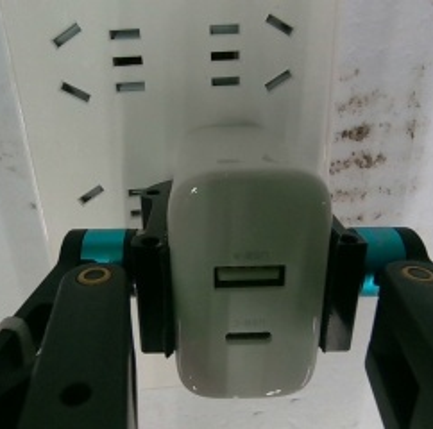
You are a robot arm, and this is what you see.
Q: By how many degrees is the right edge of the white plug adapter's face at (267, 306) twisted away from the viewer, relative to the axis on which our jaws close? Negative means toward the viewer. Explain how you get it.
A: Normal (right, down, forward): (0.08, 0.33, -0.94)
Line between the fingertips: (1.00, 0.01, 0.06)
Result: 1
